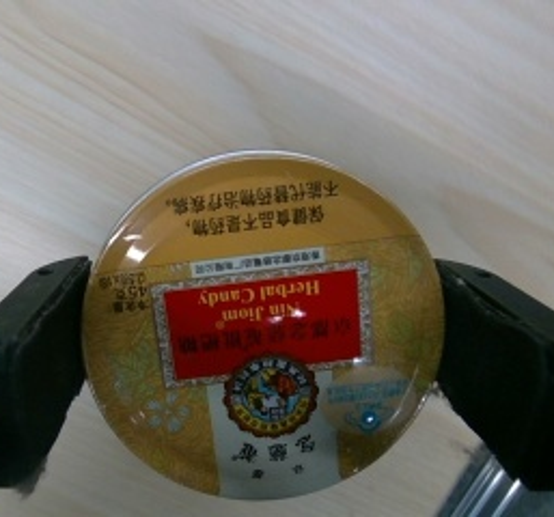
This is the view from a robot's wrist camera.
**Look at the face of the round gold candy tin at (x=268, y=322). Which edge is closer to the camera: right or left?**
The left edge.

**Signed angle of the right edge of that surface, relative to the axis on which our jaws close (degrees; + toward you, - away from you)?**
-2

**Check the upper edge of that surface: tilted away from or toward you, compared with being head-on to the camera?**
Toward me.

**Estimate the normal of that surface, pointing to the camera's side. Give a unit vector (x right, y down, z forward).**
[0.17, 0.18, -0.97]

